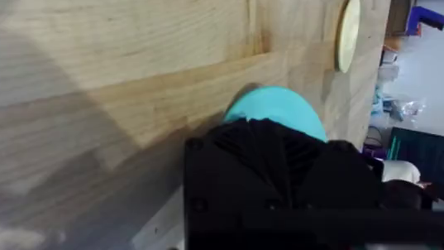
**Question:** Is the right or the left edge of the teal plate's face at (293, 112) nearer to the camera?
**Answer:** The left edge

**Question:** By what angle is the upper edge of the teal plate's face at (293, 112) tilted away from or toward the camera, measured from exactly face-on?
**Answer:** Toward the camera by 4°

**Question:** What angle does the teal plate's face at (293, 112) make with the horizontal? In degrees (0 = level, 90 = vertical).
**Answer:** 28°

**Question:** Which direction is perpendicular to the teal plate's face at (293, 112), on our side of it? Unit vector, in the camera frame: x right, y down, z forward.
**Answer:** x=0.55, y=0.09, z=-0.83

